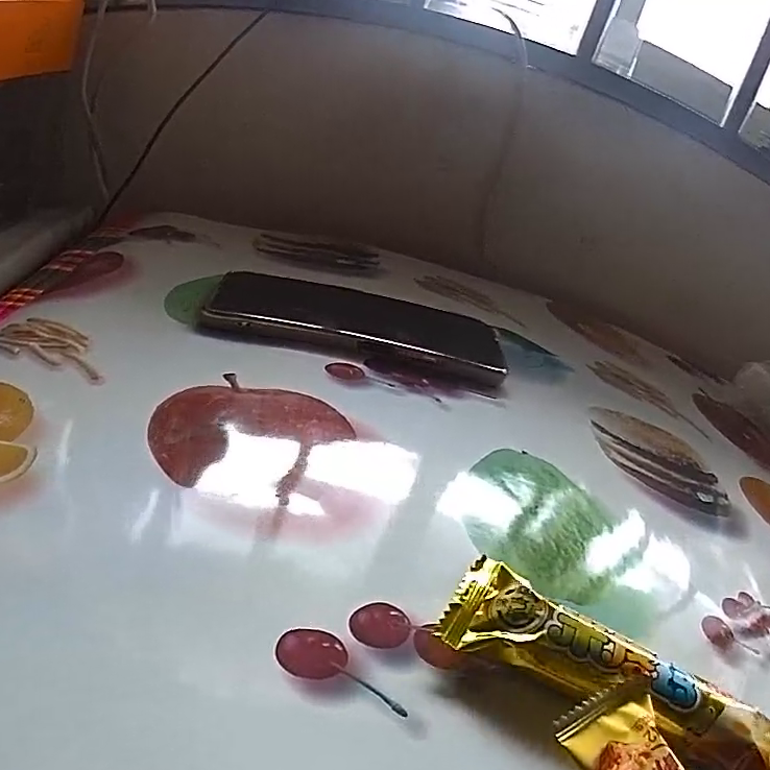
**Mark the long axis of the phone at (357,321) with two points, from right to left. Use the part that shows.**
(509,362) and (202,294)

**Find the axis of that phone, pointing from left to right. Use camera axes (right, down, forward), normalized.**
(0.97, 0.23, 0.08)

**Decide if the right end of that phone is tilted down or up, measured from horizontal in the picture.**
Down

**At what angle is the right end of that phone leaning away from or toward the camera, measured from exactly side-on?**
Away by 1°

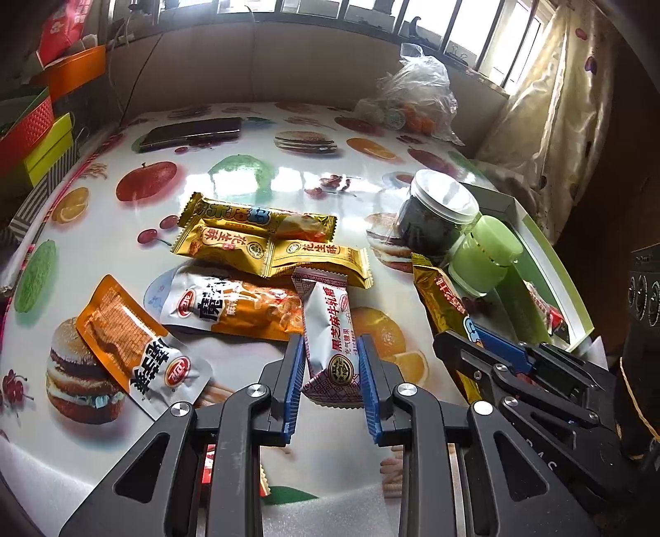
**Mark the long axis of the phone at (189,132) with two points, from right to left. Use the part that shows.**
(241,127) and (138,142)

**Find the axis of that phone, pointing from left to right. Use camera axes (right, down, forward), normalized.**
(0.95, -0.09, 0.30)

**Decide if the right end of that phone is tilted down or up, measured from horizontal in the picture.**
Up

